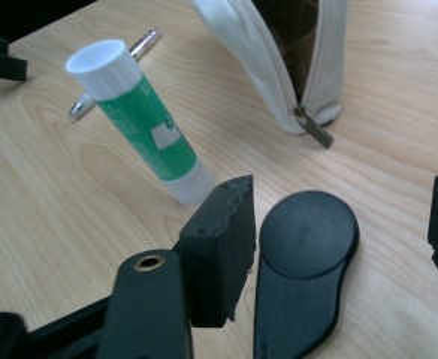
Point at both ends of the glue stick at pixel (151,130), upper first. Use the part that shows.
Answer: (87,45) and (204,200)
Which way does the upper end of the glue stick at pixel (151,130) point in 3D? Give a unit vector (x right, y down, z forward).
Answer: [-0.39, -0.63, -0.68]
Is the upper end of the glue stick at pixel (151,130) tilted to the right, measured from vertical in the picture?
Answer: Nope
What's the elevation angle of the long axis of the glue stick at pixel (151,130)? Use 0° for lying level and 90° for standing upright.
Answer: 89 degrees
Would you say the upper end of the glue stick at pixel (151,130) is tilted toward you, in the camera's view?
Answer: Yep
